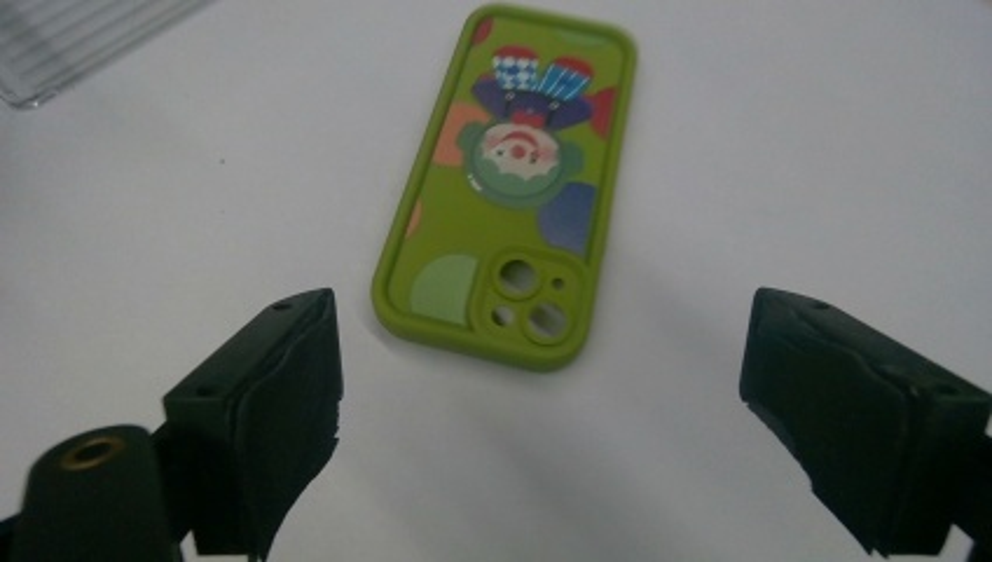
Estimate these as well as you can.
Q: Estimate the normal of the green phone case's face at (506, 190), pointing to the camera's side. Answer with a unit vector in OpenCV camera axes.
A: (0.00, -0.36, -0.93)
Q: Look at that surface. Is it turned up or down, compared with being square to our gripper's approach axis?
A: Up
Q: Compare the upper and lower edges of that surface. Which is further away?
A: Upper
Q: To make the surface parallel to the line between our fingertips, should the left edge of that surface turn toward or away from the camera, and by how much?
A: Turn it 1 deg toward the camera
